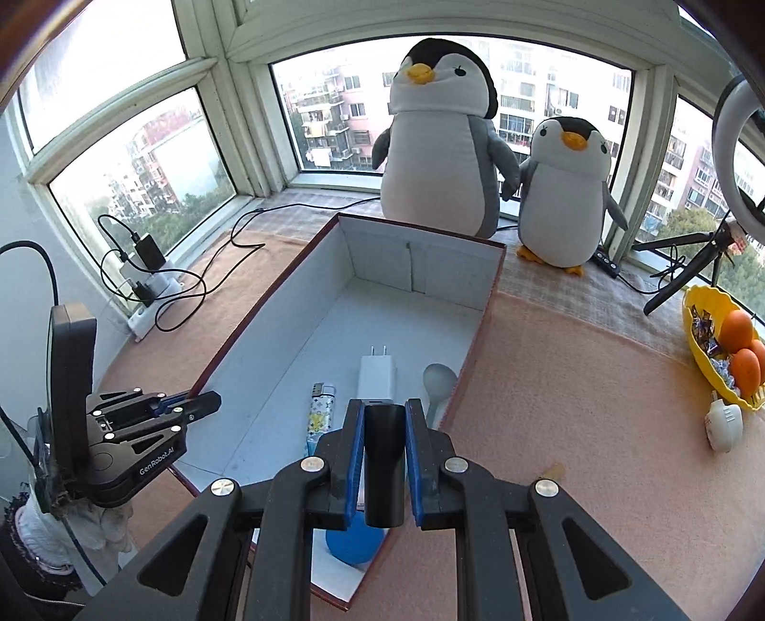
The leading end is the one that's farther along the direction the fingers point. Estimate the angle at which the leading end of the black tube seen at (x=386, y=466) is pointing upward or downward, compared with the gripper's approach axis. 57° up
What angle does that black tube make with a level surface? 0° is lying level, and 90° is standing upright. 17°
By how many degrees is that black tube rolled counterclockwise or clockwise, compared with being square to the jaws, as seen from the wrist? 1° CW
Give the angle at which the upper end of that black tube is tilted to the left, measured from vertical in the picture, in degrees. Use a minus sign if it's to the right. -1
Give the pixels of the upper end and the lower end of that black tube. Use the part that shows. (x=387, y=403) and (x=384, y=528)
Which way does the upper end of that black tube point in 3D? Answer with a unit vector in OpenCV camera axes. (0.02, -0.93, 0.38)
